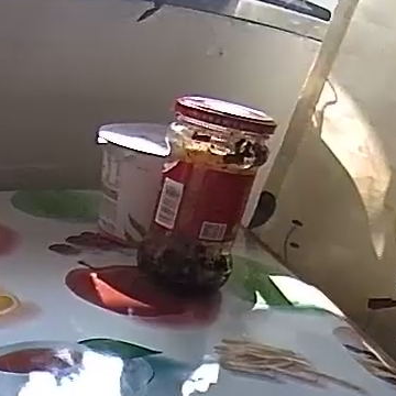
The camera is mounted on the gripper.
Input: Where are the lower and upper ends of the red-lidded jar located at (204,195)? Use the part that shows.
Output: (173,288) and (236,103)
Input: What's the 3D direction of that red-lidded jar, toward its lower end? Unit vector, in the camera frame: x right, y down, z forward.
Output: [-0.28, 0.93, 0.26]
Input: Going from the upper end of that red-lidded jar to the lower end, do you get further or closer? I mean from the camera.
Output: Further.
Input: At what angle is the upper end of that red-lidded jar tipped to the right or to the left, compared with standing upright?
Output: Right by 2°.
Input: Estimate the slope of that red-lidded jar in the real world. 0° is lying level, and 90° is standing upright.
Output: 88°.
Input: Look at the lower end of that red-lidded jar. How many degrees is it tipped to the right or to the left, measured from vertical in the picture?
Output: Left by 19°.
